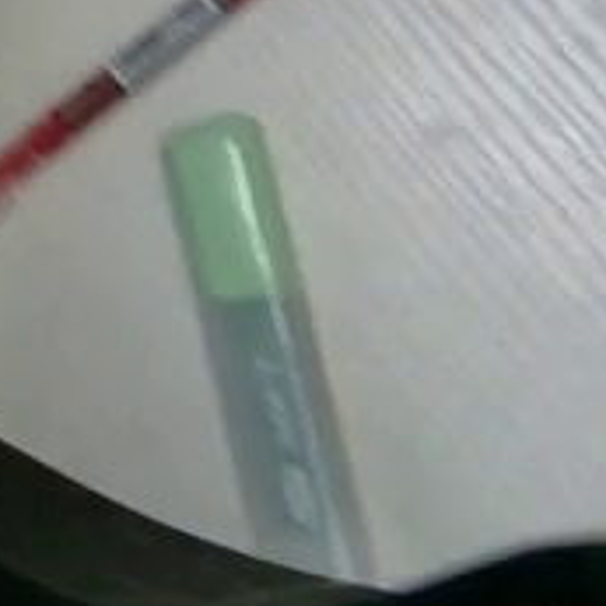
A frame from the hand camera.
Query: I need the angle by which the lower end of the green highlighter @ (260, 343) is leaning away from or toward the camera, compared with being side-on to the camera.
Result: 2° away
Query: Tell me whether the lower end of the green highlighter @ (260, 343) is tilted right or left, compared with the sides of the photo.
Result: right
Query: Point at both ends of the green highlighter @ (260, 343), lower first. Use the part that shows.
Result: (324, 583) and (201, 119)
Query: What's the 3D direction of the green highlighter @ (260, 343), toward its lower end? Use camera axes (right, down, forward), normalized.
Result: (0.21, 0.98, 0.02)
